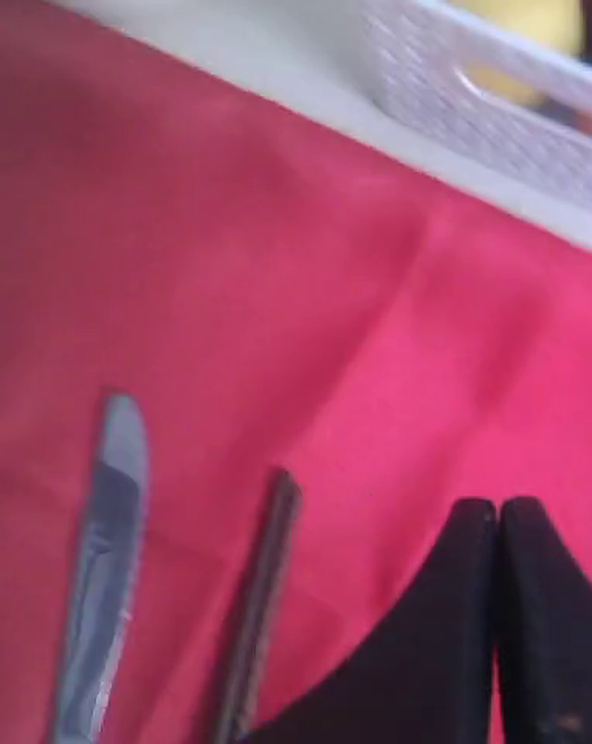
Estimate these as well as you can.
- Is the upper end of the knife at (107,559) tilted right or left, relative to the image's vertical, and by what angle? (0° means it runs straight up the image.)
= right by 9 deg
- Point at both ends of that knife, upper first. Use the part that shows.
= (133,395) and (79,743)
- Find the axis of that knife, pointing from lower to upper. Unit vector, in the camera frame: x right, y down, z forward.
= (0.10, -0.98, 0.15)
